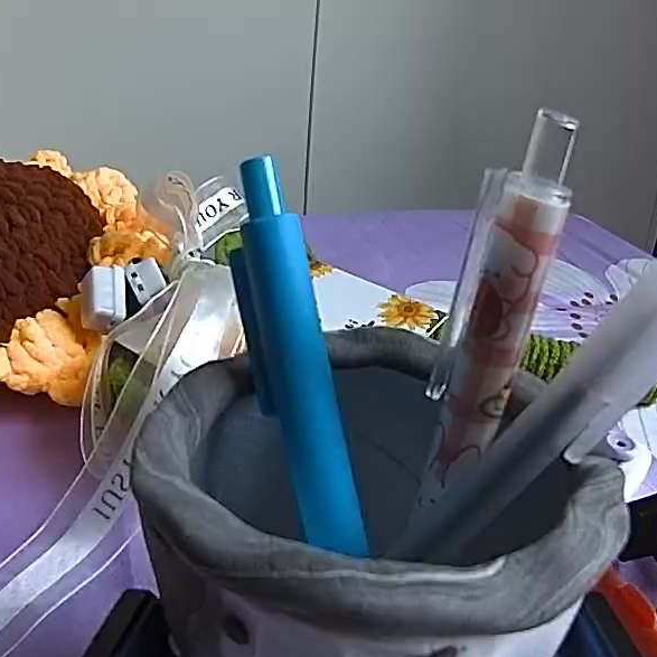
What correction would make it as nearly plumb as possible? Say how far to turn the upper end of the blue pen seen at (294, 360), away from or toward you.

Turn it 26 degrees toward me.

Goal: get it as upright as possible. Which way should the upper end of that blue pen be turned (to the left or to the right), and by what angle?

Turn it 16 degrees right.

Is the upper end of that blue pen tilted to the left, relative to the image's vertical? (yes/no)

Yes.

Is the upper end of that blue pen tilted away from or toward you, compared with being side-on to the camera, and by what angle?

4 degrees toward.

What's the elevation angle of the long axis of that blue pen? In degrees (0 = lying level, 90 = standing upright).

61 degrees.

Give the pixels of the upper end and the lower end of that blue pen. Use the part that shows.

(252, 158) and (339, 562)

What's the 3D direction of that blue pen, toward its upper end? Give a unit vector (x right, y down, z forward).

x=-0.20, y=-0.98, z=-0.03

